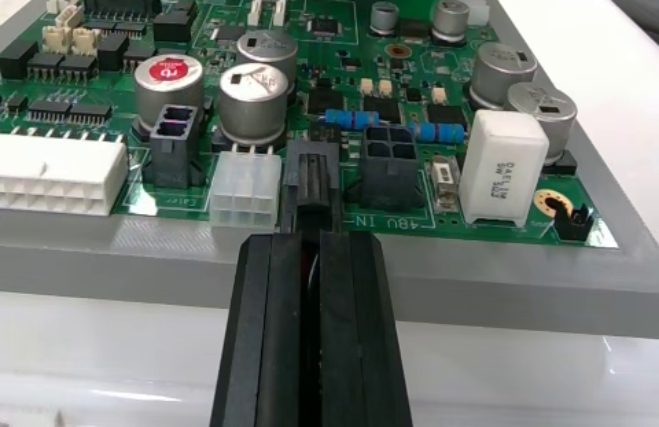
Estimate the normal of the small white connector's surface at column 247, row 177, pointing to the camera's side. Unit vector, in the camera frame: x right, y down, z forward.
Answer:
(0.06, -0.65, -0.75)
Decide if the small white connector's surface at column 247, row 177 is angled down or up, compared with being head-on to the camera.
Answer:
up
